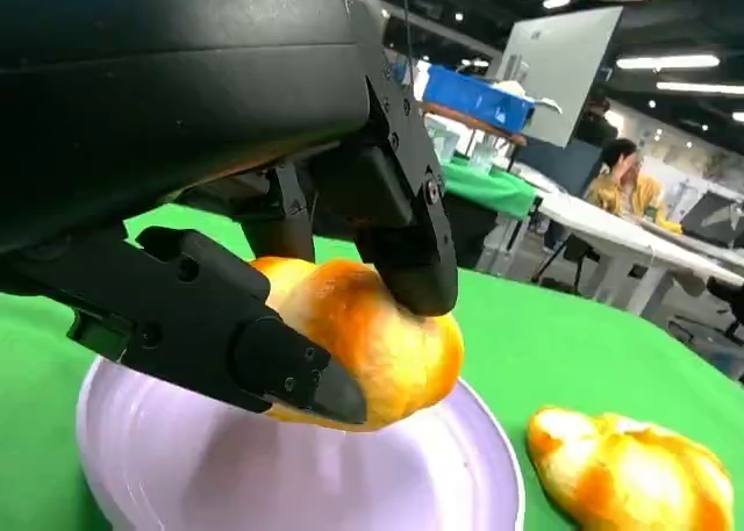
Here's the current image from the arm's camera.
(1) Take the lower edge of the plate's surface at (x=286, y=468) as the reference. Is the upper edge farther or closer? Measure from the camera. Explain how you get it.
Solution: Normal (right, down, forward): x=0.30, y=-0.89, z=-0.34
Result: farther
